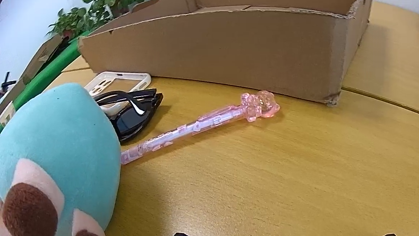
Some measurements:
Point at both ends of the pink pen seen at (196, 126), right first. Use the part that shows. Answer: (277, 99) and (119, 160)
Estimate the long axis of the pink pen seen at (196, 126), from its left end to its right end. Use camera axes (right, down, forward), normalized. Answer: (0.94, -0.33, -0.05)
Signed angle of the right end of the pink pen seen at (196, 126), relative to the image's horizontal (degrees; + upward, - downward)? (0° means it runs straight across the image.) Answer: 21
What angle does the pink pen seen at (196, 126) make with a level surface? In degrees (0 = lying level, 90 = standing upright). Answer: 3°
